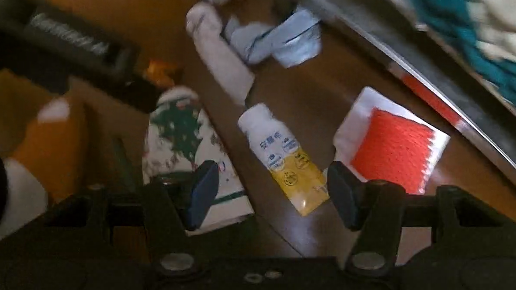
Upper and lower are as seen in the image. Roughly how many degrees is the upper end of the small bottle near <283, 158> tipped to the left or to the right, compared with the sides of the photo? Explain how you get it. Ends: upper <247, 110>; lower <319, 205>
Result: 37 deg left
